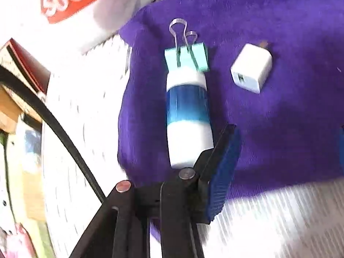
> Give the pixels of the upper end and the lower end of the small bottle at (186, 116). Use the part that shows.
(186, 65) and (190, 168)
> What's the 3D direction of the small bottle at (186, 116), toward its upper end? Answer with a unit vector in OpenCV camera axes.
(0.00, -0.95, 0.32)
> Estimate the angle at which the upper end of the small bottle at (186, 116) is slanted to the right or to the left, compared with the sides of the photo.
To the left by 2 deg.
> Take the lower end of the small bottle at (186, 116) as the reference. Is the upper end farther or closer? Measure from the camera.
Farther.
